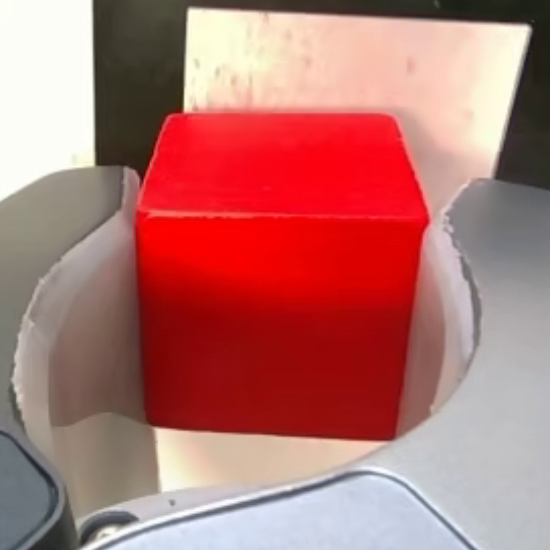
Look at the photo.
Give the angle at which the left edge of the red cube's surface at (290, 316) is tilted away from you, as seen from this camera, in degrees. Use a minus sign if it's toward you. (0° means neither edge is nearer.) -1
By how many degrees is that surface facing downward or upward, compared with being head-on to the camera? down by 31°
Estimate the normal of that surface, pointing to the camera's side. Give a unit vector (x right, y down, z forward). x=0.00, y=0.47, z=-0.88
